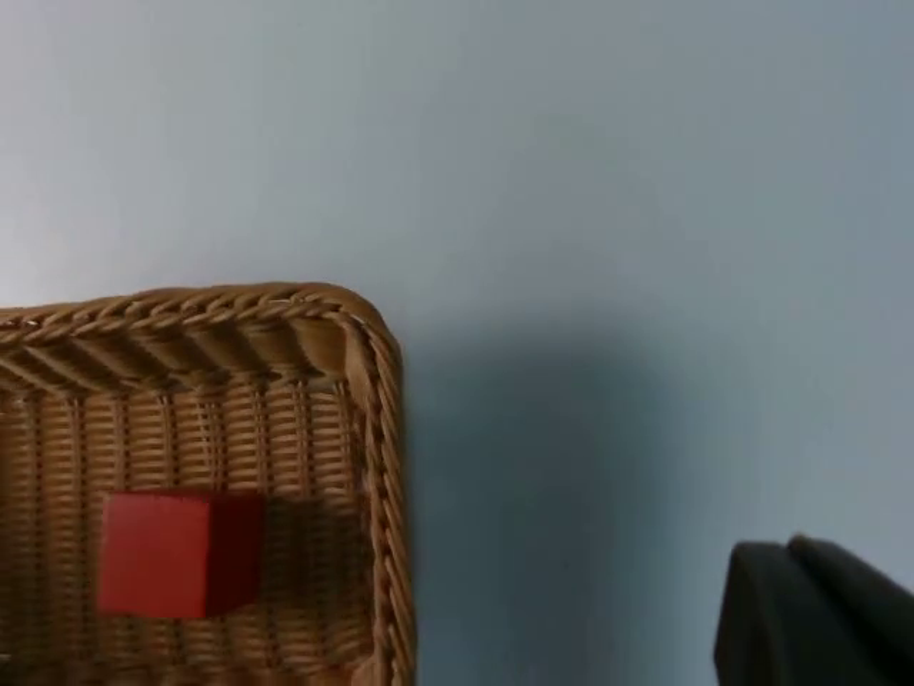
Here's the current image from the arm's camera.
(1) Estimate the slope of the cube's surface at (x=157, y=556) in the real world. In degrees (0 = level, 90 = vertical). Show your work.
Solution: Normal (right, down, forward): [-0.17, -0.13, -0.98]
Up: [-0.20, -0.14, -0.97]
Result: 2 deg
